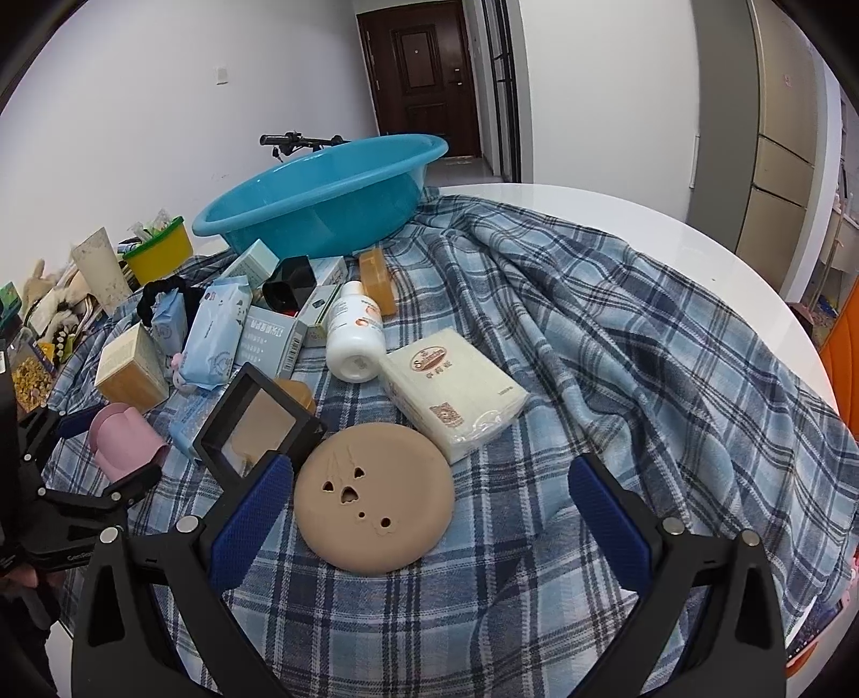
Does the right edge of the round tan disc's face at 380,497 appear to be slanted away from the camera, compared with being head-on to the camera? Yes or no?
No.
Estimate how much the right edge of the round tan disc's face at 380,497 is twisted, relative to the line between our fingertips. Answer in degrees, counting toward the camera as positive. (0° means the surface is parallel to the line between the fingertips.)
6
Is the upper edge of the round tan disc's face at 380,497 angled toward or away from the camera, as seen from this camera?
Away.
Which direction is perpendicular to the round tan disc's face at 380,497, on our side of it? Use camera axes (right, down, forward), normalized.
x=-0.10, y=-0.69, z=-0.72
